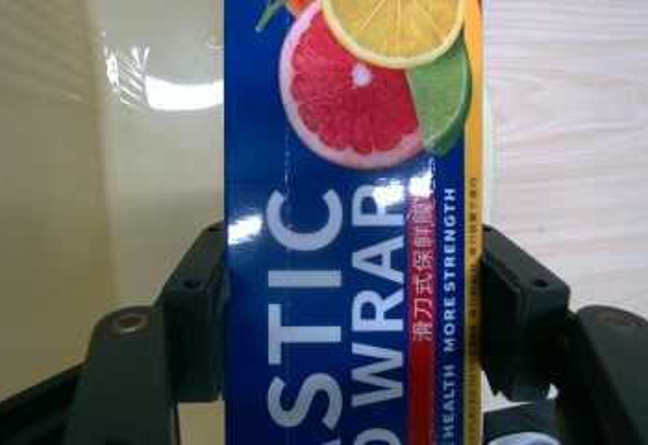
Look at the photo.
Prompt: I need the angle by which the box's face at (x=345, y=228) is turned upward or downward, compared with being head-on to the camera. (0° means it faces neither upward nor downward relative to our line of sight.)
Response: Down by 1 degree

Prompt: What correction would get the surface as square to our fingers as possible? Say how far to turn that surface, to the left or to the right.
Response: Turn it left by 2 degrees

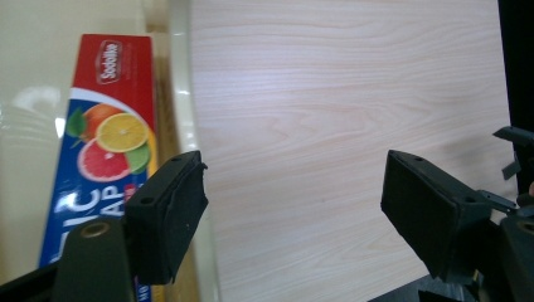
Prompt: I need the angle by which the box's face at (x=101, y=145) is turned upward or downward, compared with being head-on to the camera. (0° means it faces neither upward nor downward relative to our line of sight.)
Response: Up by 25 degrees

